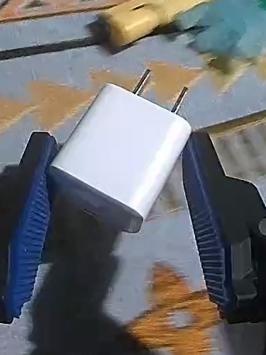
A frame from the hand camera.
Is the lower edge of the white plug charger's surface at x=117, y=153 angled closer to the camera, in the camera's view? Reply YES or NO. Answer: YES
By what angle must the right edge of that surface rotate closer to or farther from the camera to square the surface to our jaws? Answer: Turn it closer to the camera by 3 degrees
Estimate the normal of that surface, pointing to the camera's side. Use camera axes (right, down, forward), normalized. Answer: x=0.09, y=-0.32, z=-0.94
